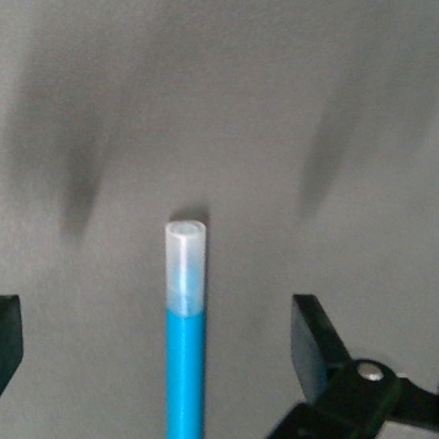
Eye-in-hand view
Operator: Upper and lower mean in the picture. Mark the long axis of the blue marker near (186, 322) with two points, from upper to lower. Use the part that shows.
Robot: (186, 221) and (185, 438)
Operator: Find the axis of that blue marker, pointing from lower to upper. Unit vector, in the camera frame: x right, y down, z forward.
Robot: [0.03, -0.93, -0.37]
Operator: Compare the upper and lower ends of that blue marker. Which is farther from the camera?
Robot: lower
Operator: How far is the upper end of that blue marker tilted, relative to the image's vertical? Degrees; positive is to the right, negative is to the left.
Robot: 0
